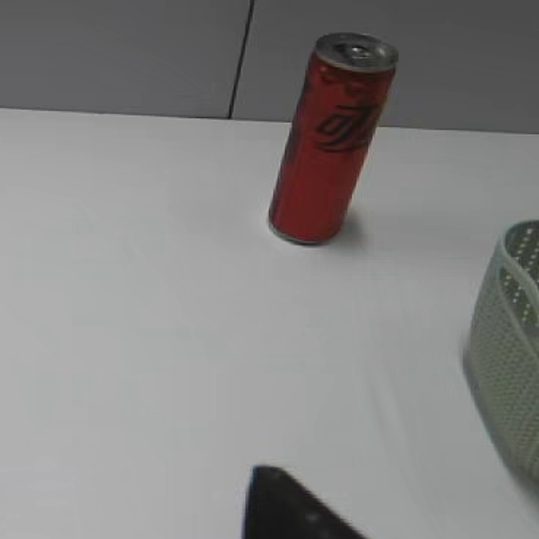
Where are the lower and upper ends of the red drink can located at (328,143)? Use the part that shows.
(296,242) and (363,34)
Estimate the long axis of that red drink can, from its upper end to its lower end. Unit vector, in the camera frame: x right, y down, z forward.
[-0.21, 0.77, 0.61]
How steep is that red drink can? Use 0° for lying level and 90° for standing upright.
88 degrees
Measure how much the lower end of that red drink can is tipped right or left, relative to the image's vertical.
18 degrees left
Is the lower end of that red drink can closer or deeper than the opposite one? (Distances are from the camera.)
deeper
